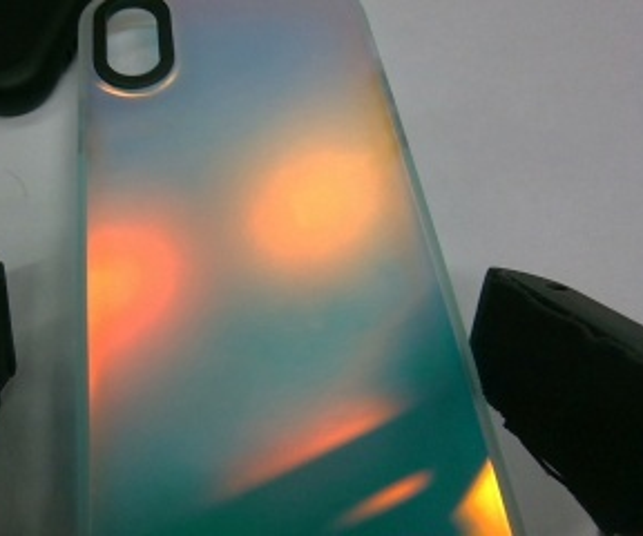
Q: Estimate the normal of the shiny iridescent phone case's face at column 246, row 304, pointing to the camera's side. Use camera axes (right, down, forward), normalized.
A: x=0.25, y=-0.36, z=-0.90
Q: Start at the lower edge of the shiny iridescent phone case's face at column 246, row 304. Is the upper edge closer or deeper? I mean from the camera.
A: Deeper.
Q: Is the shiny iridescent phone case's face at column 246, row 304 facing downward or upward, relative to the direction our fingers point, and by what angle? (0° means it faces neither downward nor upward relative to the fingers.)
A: 39° upward.
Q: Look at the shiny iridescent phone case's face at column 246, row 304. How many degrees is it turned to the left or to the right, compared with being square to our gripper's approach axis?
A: 1° to the right.
